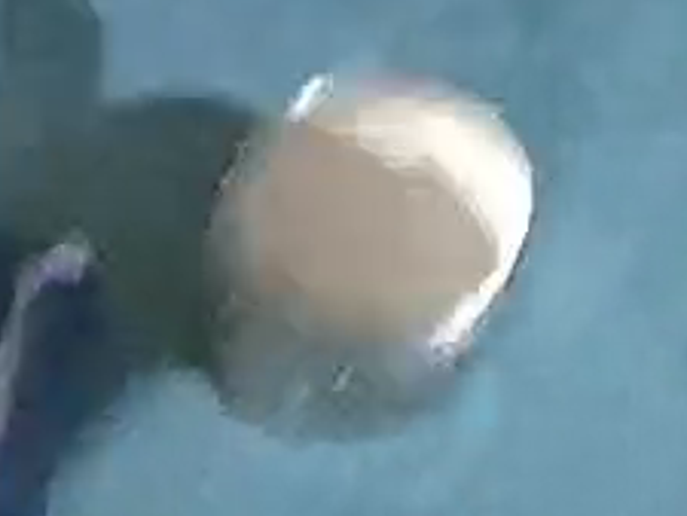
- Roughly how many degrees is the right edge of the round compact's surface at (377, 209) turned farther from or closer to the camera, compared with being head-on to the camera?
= Farther from the camera by 4 degrees.
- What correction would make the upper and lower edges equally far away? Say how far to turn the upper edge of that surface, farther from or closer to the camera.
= Turn it closer to the camera by 14 degrees.
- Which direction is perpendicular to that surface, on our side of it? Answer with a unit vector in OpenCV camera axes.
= [0.05, -0.21, -0.98]
